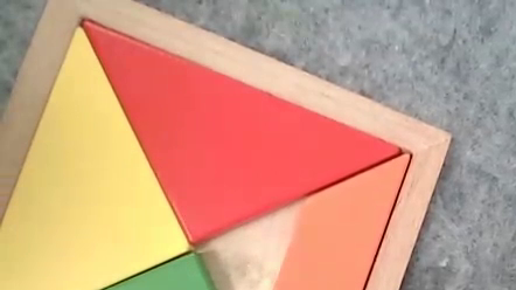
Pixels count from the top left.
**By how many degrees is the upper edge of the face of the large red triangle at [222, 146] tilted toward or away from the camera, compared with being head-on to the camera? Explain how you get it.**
Normal (right, down, forward): [-0.06, -0.25, -0.97]
Result: away from the camera by 14°

